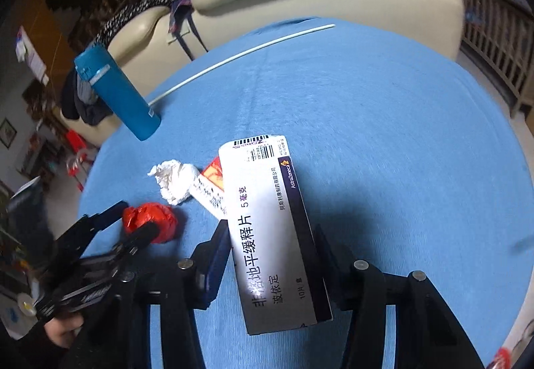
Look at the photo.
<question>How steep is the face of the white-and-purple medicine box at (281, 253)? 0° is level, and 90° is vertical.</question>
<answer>8 deg</answer>
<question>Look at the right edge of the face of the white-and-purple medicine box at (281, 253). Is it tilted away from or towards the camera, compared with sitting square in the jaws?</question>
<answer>towards the camera</answer>
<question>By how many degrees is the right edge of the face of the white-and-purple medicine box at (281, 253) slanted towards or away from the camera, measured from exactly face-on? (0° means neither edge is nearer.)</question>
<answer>towards the camera by 5 deg</answer>
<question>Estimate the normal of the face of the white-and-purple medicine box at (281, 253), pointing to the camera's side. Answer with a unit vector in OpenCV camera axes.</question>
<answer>(-0.16, -0.45, -0.88)</answer>
